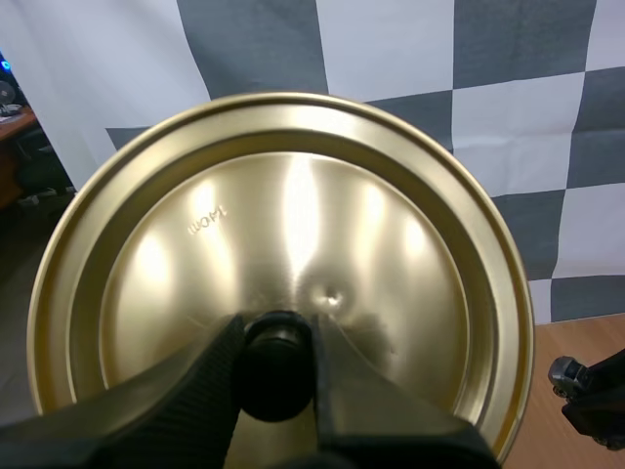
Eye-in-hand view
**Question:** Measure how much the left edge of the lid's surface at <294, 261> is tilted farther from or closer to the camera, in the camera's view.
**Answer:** 3° farther from the camera.

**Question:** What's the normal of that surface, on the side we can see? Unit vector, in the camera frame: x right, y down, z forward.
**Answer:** [-0.01, -0.04, -1.00]

